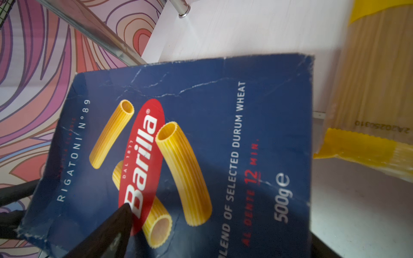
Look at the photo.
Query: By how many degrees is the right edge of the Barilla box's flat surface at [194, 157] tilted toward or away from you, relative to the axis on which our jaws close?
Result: 25 degrees toward
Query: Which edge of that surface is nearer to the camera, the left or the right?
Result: right
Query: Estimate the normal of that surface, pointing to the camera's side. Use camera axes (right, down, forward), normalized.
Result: [-0.36, -0.23, -0.90]
